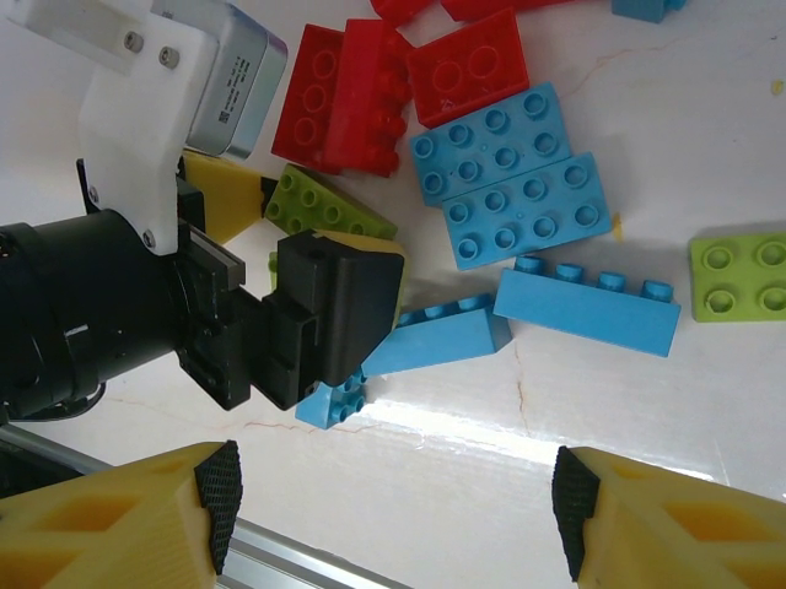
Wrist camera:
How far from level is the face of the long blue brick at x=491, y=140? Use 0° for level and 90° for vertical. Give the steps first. Normal (right, down, forward): x=-0.44, y=0.11, z=-0.89
Up: x=-0.44, y=0.08, z=-0.90
Result: 1°
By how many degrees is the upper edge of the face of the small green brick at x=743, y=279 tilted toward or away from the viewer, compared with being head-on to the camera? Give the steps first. Normal (right, down, forward): x=-0.42, y=0.05, z=-0.91
Result: Toward the viewer by 2°
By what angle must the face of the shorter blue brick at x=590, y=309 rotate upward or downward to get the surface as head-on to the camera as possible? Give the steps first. Normal (right, down, forward): x=-0.44, y=0.09, z=-0.89
Result: Turn it upward by 7°
